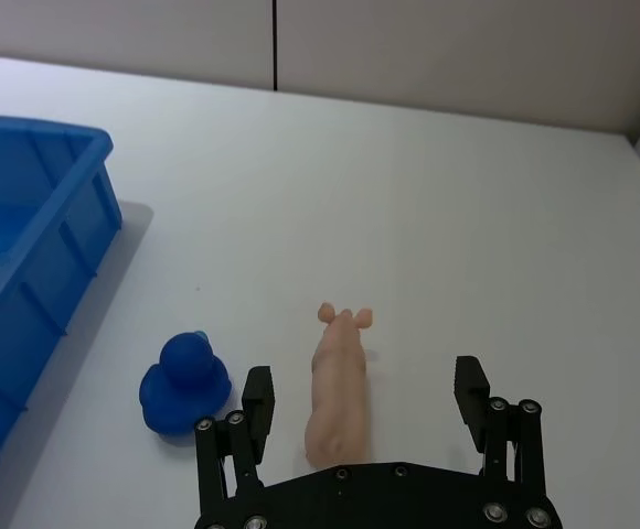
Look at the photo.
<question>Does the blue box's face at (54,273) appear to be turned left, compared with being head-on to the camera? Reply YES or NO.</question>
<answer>NO</answer>
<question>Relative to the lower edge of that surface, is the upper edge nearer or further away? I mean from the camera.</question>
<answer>nearer</answer>
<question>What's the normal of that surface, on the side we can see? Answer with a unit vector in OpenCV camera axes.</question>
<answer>(0.99, 0.14, 0.07)</answer>
